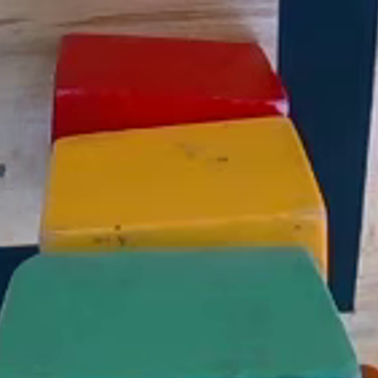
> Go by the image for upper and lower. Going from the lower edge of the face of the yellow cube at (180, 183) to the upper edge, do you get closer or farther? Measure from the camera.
Farther
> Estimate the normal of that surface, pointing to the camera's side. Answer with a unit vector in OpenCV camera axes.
[-0.04, -0.90, -0.43]
